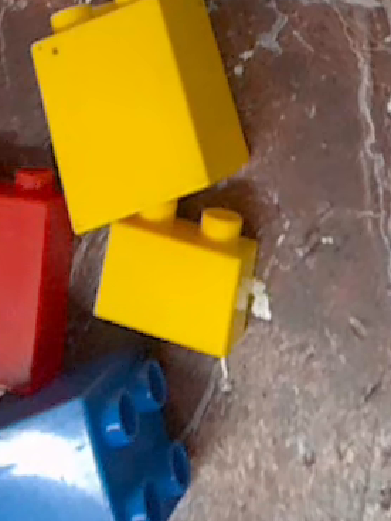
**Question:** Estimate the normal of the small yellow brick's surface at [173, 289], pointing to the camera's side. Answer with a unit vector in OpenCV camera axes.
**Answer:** (-0.31, 0.25, -0.92)

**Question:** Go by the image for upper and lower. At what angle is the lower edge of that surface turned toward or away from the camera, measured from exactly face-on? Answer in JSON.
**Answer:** {"direction": "away", "degrees": 17}

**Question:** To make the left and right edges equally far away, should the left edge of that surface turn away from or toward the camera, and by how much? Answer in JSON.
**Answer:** {"turn": "toward", "degrees": 20}

